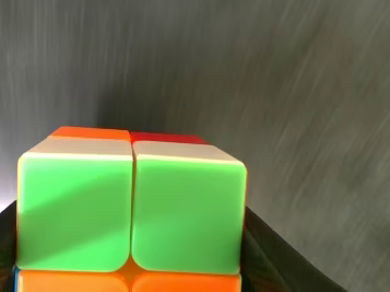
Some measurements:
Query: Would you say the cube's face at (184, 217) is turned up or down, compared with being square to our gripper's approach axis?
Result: up
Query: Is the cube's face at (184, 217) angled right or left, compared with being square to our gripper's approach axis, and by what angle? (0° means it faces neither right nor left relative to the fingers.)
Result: right by 2°
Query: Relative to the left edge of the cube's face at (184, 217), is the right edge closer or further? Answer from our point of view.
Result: further
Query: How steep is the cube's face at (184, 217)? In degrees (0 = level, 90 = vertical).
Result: 3°
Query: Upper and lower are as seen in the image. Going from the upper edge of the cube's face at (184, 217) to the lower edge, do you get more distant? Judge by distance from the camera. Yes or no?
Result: yes
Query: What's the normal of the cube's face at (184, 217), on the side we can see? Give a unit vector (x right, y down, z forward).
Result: x=0.21, y=0.11, z=-0.97
